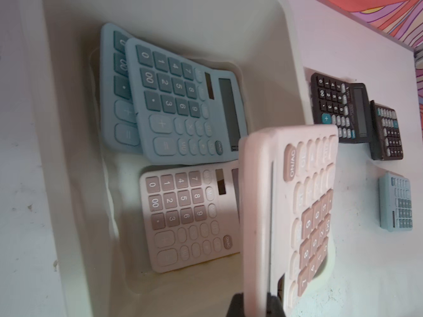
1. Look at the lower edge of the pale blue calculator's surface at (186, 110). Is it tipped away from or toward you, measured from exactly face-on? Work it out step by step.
Normal (right, down, forward): [0.65, -0.21, -0.73]
Result: toward
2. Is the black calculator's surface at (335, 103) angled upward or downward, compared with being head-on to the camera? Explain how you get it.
Normal (right, down, forward): [0.31, -0.23, -0.92]
Result: up
